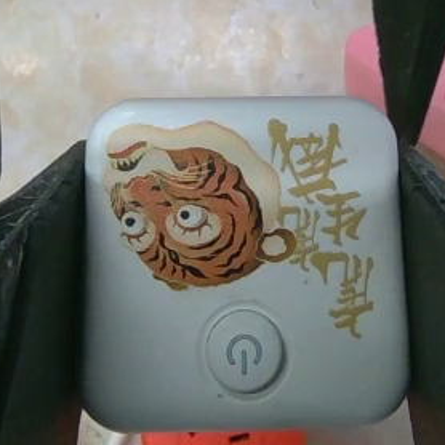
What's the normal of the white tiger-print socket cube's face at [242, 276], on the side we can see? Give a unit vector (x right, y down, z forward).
x=-0.02, y=-0.05, z=-1.00
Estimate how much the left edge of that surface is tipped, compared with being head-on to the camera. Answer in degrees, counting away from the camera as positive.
0
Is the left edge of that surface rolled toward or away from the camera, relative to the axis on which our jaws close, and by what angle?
2 degrees toward the camera
